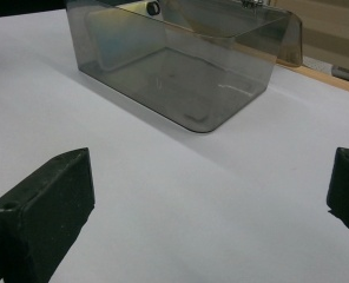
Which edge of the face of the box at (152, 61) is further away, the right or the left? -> Left
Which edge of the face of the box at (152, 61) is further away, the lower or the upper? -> Lower
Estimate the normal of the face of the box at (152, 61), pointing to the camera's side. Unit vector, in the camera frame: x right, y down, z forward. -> x=-0.64, y=0.48, z=-0.60
